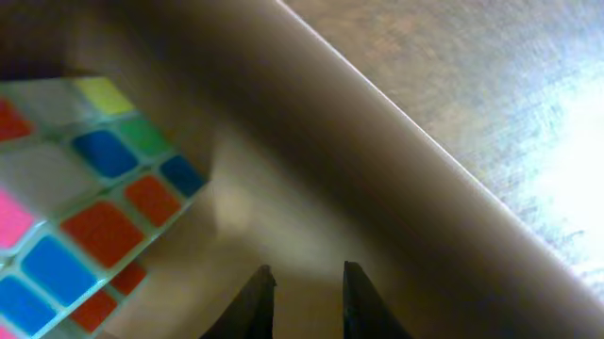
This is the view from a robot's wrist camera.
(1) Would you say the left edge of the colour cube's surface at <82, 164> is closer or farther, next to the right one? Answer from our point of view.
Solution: closer
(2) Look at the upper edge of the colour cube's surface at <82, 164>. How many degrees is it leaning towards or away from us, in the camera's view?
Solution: 34 degrees away from us
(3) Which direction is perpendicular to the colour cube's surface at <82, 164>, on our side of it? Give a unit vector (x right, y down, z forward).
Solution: (0.76, -0.51, -0.40)
